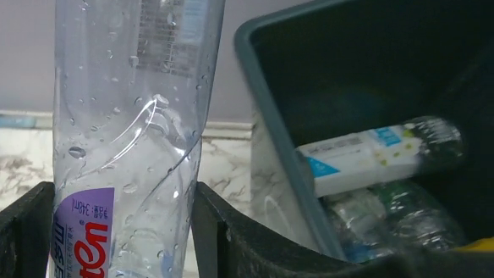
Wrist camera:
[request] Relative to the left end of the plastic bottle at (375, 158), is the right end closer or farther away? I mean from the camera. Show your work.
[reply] Ends: right (462, 136); left (304, 175)
Axis, left to right (right, down, forward): x=0.94, y=-0.24, z=0.26
Result: farther away
